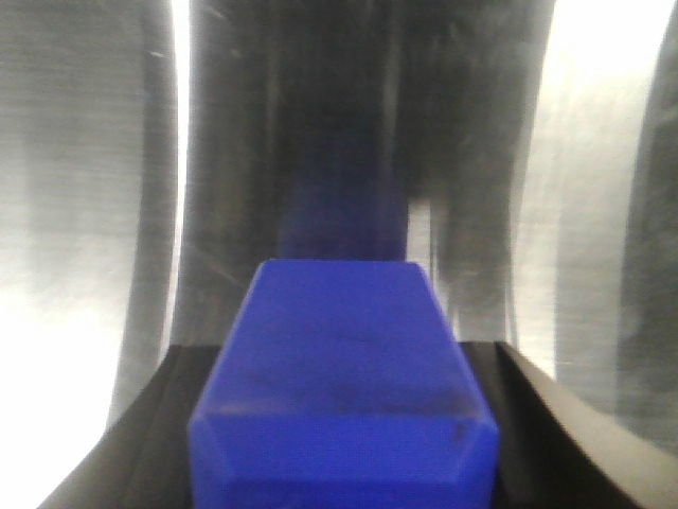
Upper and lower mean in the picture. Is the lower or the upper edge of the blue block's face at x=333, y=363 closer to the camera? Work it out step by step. Normal (right, down, forward): x=0.01, y=-0.95, z=-0.32
Result: Lower
